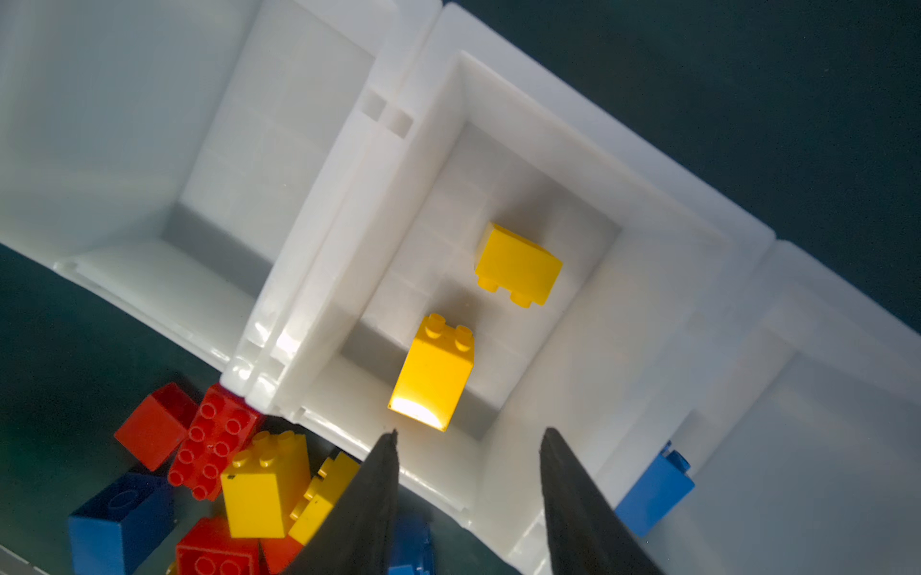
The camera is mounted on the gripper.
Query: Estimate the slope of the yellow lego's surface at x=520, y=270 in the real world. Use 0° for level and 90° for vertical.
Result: 5°.
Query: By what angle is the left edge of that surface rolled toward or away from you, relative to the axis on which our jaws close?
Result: 2° away from me.
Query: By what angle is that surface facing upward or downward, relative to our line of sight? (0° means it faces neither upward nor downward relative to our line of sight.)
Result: 15° downward.
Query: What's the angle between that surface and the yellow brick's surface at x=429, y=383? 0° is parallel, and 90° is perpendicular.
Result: 5°.
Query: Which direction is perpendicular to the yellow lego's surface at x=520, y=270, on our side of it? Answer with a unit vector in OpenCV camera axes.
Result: (-0.02, 0.30, -0.95)
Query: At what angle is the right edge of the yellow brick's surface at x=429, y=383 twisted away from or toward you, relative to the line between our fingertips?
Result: 2° toward me.
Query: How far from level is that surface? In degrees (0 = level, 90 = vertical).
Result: 1°.
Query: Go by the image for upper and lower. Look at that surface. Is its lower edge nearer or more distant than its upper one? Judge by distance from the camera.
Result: More distant.
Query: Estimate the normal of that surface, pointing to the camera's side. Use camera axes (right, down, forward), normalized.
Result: (-0.03, 0.21, -0.98)
